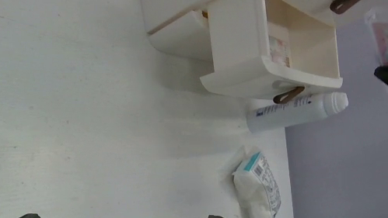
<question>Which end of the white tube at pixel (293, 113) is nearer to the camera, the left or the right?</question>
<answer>right</answer>
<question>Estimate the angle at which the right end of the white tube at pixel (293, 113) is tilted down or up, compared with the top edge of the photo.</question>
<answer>13° up</answer>
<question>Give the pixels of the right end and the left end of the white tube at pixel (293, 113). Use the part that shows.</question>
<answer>(347, 100) and (247, 123)</answer>
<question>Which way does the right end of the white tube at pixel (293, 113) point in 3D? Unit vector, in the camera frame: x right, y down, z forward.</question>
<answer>x=0.77, y=-0.23, z=-0.60</answer>
